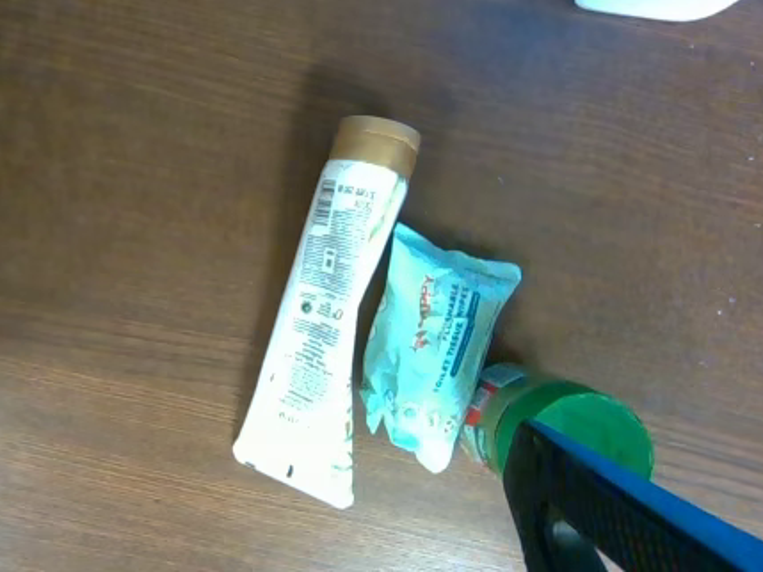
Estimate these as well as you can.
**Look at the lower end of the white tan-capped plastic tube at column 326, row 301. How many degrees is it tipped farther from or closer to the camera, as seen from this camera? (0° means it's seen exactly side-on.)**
Farther by 7°.

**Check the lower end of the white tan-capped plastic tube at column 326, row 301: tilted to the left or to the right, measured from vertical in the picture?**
Left.

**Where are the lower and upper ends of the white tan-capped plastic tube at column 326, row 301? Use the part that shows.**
column 277, row 488 and column 374, row 117

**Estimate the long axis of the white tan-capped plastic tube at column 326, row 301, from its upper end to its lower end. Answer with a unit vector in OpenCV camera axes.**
(-0.26, 0.96, 0.07)

